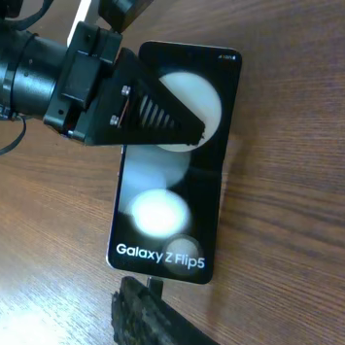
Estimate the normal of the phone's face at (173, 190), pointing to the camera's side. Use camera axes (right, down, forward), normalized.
x=0.15, y=-0.08, z=-0.99
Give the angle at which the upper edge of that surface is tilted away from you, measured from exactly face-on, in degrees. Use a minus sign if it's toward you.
2
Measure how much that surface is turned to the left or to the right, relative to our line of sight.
to the right by 9°
